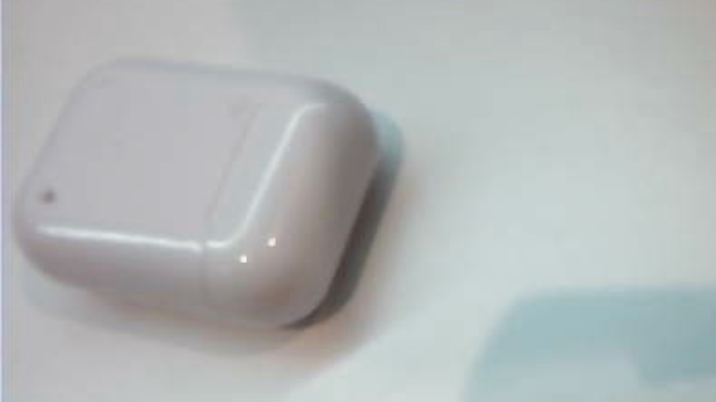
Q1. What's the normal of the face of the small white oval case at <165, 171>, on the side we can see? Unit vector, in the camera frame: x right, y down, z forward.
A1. [-0.33, -0.44, -0.83]

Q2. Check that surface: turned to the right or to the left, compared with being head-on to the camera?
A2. left

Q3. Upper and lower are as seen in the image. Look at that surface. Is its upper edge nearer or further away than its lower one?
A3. further away

